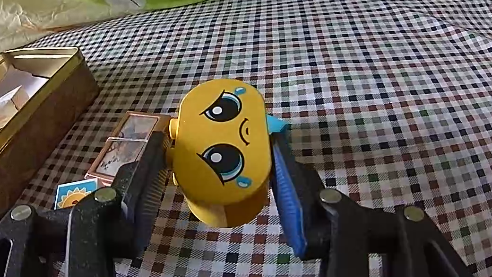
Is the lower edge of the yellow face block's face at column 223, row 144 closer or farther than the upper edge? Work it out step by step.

Normal (right, down, forward): (-0.02, -0.55, -0.83)
Result: closer

